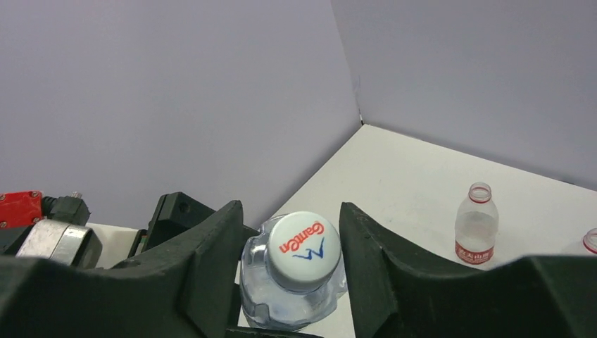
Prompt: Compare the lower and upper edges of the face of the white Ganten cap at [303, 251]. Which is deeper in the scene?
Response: The upper edge

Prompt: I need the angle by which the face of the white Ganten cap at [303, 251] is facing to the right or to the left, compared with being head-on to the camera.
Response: To the right by 6°

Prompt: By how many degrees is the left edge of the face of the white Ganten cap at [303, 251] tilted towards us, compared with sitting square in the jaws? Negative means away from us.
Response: 5

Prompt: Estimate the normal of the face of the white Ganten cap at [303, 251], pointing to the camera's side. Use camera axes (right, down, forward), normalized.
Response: x=0.09, y=-0.44, z=-0.89

